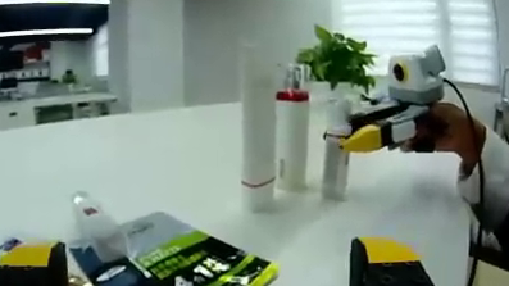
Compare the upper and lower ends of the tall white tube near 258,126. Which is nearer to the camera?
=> upper
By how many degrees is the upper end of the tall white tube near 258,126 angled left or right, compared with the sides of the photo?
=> left by 2 deg
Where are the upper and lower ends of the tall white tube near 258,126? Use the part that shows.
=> 253,43 and 258,209
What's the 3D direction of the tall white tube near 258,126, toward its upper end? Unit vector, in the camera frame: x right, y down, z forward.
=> (-0.03, -0.97, -0.23)
